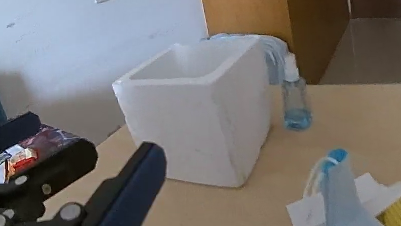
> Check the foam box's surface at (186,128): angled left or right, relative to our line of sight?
left
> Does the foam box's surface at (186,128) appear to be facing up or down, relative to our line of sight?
down
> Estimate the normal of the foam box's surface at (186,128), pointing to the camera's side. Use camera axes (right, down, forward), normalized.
(-0.47, 0.50, -0.73)
